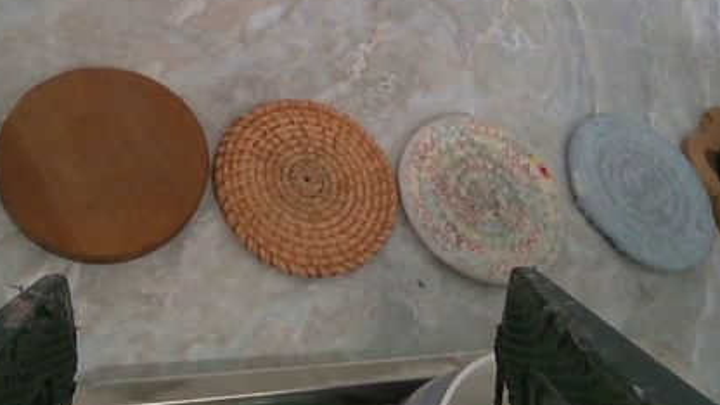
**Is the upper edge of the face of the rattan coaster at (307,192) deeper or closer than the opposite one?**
deeper

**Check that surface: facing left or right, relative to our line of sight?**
right

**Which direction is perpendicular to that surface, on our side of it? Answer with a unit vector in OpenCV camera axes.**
[0.37, -0.41, -0.84]

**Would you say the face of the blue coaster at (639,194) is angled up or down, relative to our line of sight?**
up

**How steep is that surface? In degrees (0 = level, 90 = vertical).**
1°

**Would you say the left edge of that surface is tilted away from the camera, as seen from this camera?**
no

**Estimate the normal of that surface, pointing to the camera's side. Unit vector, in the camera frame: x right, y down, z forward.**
[0.36, -0.40, -0.84]

